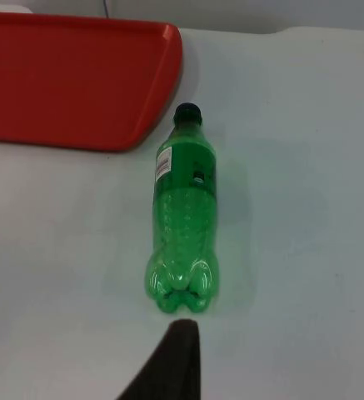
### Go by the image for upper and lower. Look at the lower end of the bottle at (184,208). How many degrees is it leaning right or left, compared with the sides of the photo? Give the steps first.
Ends: lower (183,312); upper (185,103)
Result: 0°.

